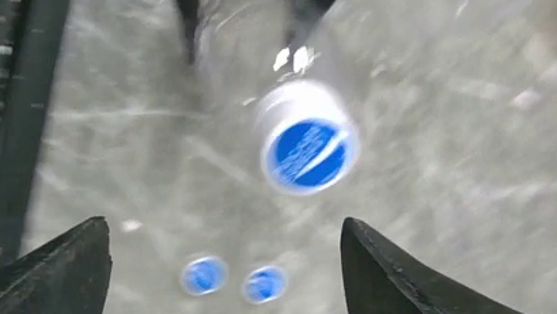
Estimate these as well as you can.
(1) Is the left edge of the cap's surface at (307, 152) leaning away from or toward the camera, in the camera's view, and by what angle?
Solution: 16° toward
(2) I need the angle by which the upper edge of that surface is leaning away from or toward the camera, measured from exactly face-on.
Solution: 22° toward
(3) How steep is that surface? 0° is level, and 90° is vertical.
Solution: 20°
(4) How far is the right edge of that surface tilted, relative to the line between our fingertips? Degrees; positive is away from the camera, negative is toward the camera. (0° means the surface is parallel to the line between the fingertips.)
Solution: 10
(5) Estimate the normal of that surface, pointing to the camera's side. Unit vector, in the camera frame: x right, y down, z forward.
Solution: [0.22, 0.36, -0.91]
